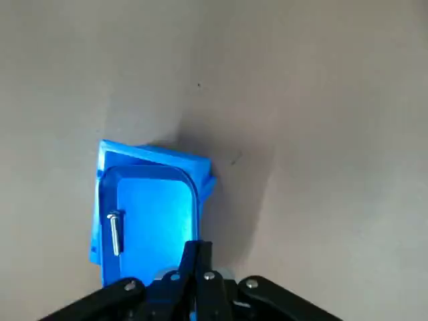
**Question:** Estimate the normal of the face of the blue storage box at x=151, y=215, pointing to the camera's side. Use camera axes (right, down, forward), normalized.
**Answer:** [-0.29, 0.13, -0.95]

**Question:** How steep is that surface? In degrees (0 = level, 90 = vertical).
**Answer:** 2 degrees

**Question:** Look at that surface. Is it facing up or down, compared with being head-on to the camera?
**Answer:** Down

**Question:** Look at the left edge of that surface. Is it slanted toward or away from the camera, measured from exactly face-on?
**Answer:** Away from the camera

